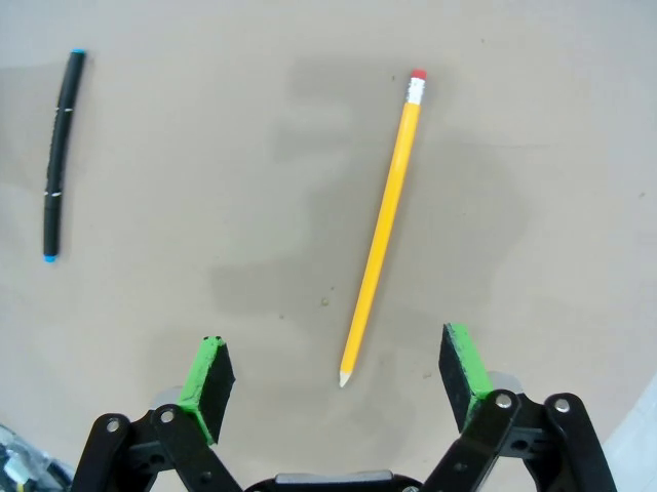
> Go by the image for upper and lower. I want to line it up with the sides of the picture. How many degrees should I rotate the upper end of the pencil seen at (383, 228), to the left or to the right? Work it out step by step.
Ends: upper (420, 69); lower (341, 386)
Result: turn it to the left by 14°
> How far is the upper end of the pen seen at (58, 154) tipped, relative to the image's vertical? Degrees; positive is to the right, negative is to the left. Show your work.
Ends: upper (79, 49); lower (51, 261)
Result: 8
